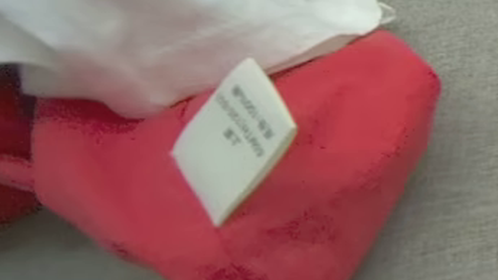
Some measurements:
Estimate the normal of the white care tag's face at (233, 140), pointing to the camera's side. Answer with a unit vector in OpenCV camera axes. x=-0.86, y=-0.18, z=-0.48
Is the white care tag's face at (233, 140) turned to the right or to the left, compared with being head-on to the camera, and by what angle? 61 degrees left.
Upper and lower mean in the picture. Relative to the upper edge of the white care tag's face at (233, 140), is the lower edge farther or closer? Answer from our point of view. Closer.
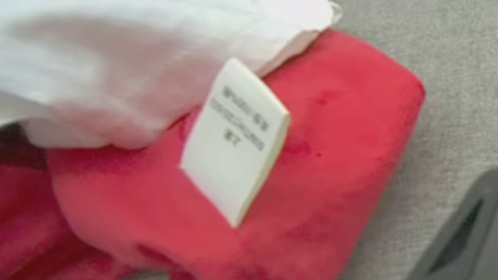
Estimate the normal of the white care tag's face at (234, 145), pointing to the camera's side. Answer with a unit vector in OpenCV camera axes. x=-0.79, y=-0.05, z=-0.61
